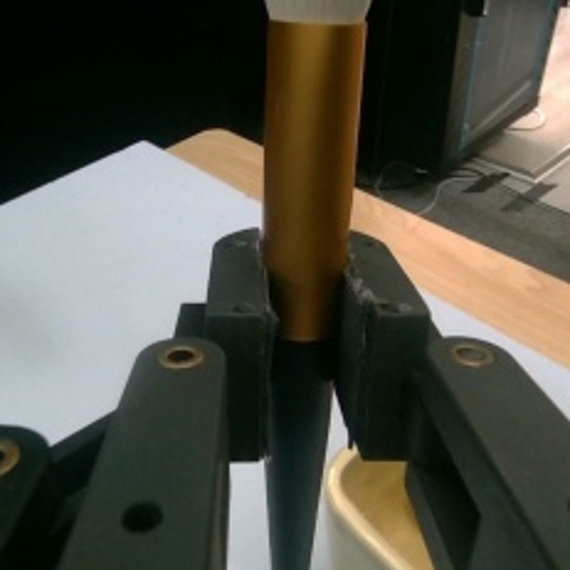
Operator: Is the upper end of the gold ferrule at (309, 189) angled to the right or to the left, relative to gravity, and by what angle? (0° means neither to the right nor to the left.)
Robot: to the right by 5°
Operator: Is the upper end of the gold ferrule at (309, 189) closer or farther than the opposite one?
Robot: closer
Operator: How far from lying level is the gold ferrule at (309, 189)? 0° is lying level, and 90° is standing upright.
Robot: 71°
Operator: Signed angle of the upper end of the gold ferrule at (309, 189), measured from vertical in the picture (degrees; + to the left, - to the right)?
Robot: -4
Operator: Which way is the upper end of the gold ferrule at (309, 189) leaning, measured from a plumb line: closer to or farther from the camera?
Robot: farther from the camera
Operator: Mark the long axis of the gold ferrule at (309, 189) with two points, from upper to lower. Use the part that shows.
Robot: (320, 23) and (300, 339)
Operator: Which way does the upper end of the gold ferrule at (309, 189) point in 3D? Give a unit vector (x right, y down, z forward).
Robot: [0.04, -0.91, -0.41]
